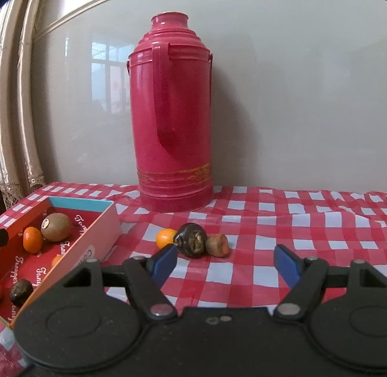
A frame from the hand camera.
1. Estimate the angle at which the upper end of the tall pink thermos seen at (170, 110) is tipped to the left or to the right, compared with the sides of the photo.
0°.
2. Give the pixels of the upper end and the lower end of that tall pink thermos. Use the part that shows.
(174, 11) and (175, 212)
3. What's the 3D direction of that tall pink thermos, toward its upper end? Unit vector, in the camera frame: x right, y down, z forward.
[-0.03, -0.91, -0.42]
